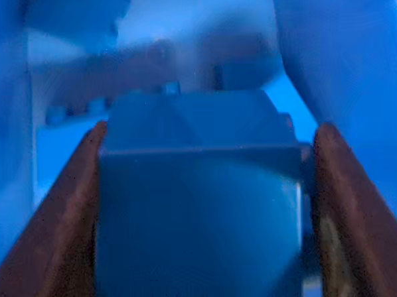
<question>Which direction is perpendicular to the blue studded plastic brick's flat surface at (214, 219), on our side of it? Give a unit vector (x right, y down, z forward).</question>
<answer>(0.08, 0.38, -0.92)</answer>
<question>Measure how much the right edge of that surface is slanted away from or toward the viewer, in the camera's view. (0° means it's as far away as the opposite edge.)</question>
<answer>away by 7 degrees</answer>
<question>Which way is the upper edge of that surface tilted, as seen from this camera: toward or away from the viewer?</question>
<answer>toward</answer>
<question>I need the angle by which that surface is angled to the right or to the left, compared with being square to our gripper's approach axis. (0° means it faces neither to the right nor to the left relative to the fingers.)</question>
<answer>right by 7 degrees</answer>
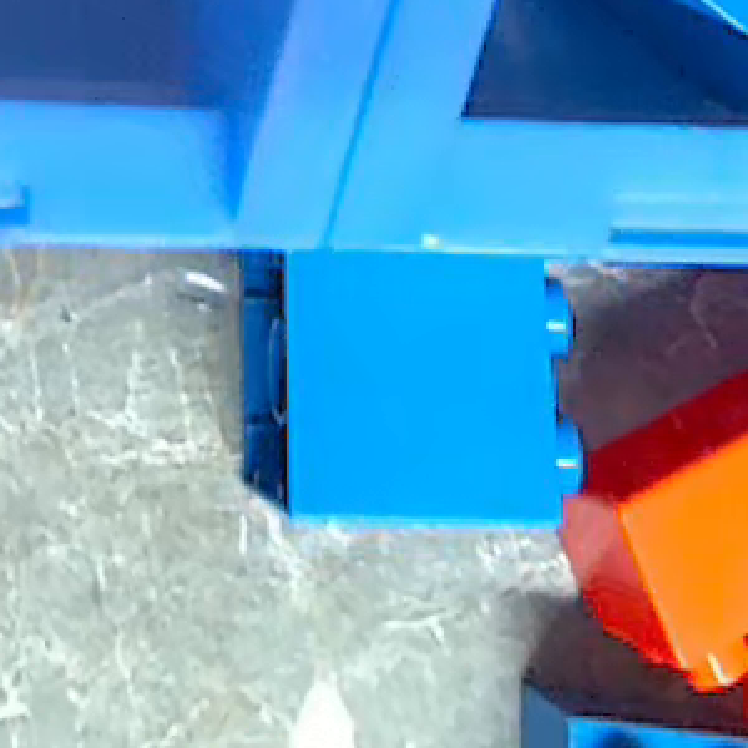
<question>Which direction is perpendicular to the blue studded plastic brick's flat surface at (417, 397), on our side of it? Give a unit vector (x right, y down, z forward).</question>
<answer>(0.26, 0.07, -0.96)</answer>
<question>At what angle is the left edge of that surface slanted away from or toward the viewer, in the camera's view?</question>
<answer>toward by 16 degrees</answer>
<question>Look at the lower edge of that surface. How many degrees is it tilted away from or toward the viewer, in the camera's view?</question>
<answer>away by 4 degrees</answer>
